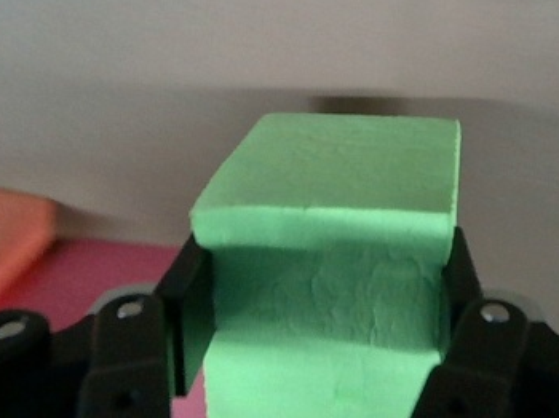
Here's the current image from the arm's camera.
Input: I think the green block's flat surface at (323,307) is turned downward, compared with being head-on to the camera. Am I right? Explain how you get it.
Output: Normal (right, down, forward): (-0.22, 0.44, -0.87)
Result: Yes.
